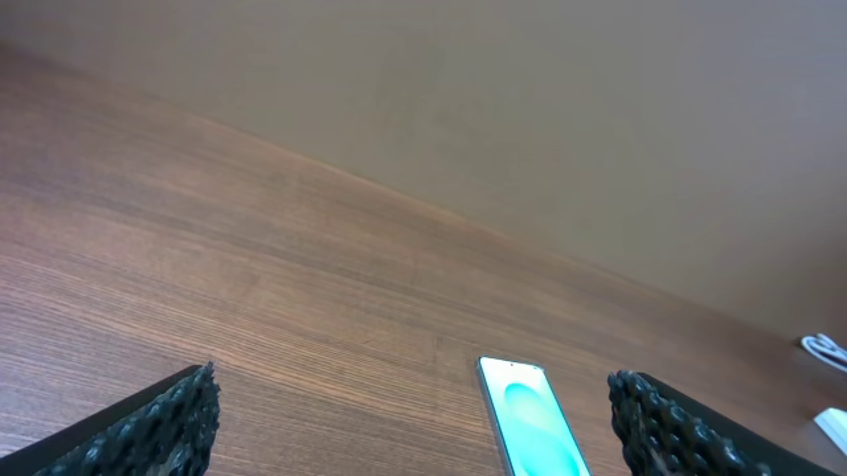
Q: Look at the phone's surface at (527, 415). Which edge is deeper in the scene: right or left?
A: The right edge.
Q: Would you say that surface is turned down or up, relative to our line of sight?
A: Up.
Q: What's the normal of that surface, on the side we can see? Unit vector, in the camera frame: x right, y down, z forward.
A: x=0.35, y=-0.81, z=-0.47
